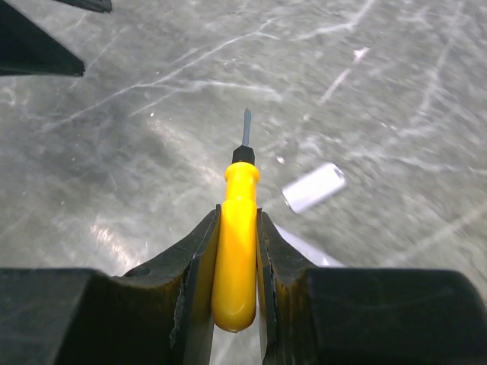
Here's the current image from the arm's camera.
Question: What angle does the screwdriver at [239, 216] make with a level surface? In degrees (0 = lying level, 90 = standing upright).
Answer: 33 degrees

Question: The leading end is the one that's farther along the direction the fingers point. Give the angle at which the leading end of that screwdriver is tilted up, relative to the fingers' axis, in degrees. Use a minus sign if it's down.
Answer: -7

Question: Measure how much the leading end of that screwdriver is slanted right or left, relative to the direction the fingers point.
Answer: 2 degrees right

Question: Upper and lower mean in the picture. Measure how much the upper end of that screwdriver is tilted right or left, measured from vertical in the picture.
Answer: 5 degrees right

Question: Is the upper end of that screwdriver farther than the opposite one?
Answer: Yes

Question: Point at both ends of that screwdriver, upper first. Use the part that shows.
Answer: [249, 109] and [229, 331]

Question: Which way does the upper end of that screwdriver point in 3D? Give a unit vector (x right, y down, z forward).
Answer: x=0.06, y=-0.69, z=0.72

